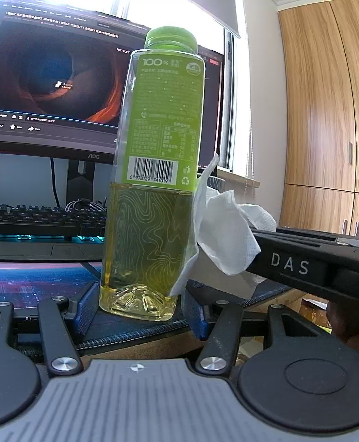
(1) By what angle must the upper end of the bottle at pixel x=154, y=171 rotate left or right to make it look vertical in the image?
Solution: Turn it 6 degrees left.
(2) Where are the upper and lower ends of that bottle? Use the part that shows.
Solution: x=169, y=26 and x=136, y=318
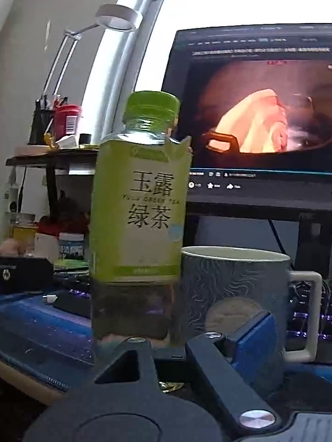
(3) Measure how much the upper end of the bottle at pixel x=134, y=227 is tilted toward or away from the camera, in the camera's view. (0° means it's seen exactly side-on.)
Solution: 2 degrees away from the camera.
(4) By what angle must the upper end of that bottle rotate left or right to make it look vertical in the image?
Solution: Turn it 4 degrees left.
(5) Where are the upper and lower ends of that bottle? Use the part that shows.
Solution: x=156, y=91 and x=136, y=364
